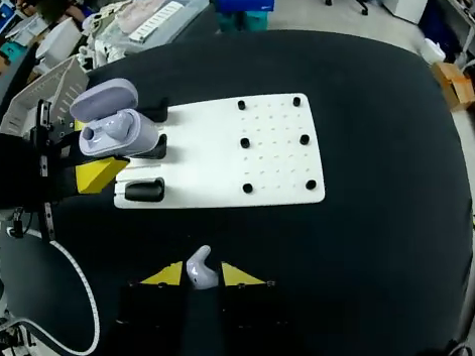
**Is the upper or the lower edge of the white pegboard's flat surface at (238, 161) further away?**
the upper edge

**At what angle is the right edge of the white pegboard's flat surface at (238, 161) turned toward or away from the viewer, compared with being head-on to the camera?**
6° toward the viewer

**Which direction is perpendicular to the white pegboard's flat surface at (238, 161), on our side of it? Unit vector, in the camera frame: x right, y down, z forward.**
(-0.10, -0.25, -0.96)

